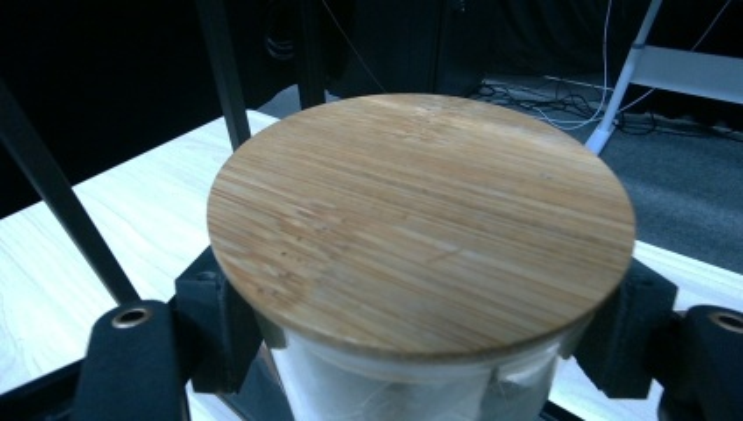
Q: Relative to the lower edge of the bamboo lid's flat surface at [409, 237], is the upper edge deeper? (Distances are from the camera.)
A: yes
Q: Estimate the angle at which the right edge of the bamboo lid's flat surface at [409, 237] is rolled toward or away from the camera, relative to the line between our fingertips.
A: 1 deg toward
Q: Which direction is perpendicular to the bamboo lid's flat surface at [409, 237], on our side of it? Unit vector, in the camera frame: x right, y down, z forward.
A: [-0.02, -0.74, -0.67]
